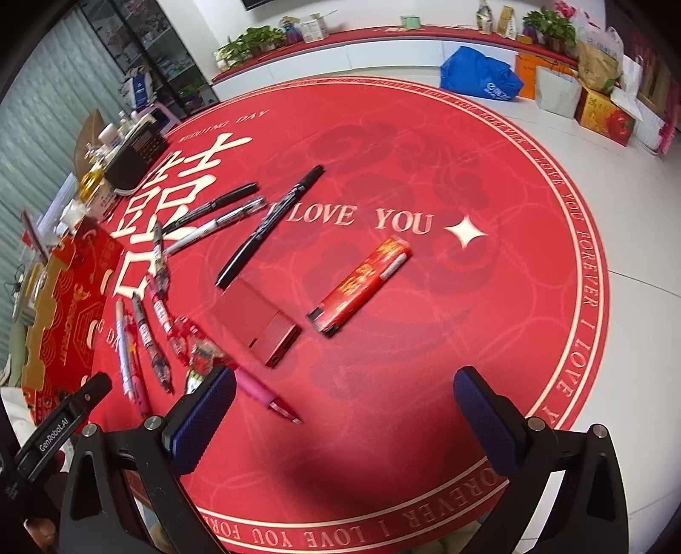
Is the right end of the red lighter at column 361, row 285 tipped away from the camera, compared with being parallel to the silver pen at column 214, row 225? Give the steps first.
Ends: right column 405, row 240; left column 316, row 329
Axis, left to right (right, down, forward): (0.71, -0.69, 0.16)
Other ends: right column 266, row 200; left column 165, row 254
Other axis, left to right: (0.94, -0.31, -0.14)
Result: Yes.
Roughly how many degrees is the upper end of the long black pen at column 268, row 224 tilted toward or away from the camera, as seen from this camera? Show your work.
Ends: upper column 322, row 166; lower column 218, row 287
Axis, lower to upper (right, down, forward): (0.58, -0.78, 0.24)
Result: Away from the camera by 14 deg.
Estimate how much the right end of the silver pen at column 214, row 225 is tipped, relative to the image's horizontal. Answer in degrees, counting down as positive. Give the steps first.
Ends: right column 266, row 200; left column 165, row 254
Result: -28
